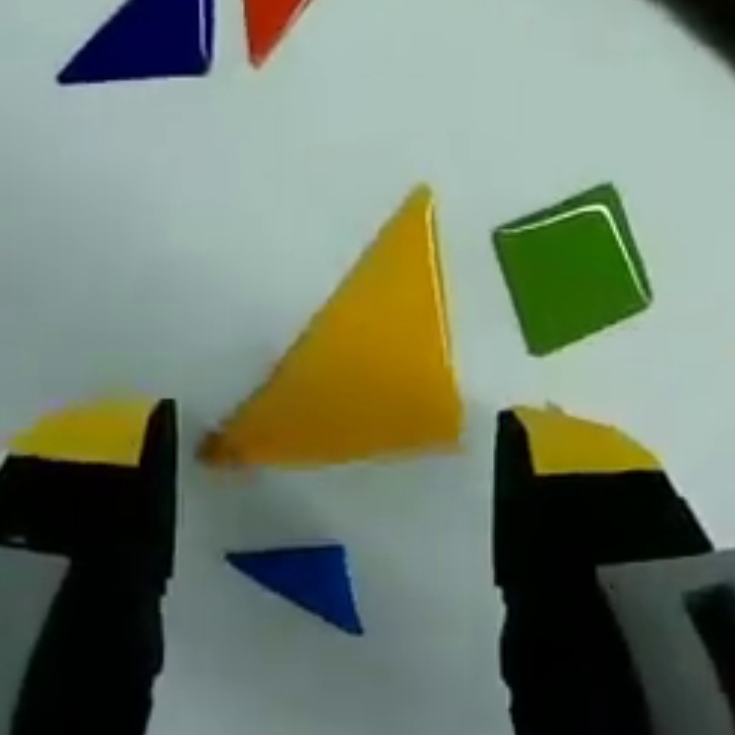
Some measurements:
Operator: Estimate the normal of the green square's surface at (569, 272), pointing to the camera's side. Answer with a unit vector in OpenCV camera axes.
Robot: (-0.03, 0.21, -0.98)
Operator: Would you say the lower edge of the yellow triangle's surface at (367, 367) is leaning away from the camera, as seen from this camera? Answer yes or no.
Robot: Yes
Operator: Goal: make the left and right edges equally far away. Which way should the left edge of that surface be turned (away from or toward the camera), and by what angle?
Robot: Turn it toward the camera by 1 deg
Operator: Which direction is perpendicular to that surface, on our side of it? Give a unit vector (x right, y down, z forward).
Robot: (-0.02, 0.21, -0.98)
